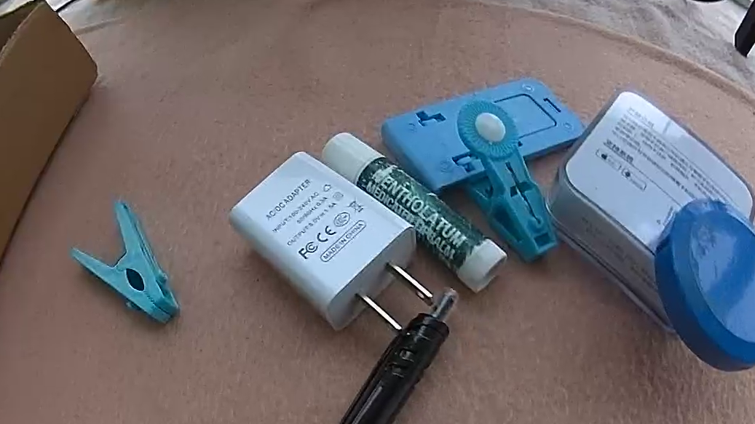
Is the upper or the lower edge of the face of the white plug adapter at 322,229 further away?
Upper.
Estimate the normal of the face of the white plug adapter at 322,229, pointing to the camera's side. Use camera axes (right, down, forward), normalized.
[-0.05, -0.53, -0.85]
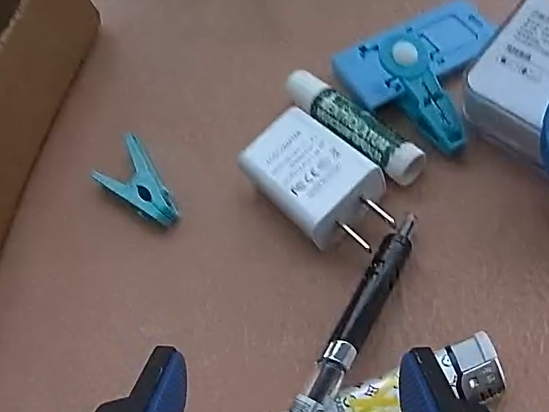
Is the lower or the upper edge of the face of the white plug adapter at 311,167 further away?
Upper.
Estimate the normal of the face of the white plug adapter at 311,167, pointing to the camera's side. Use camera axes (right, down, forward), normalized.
[-0.34, -0.41, -0.85]
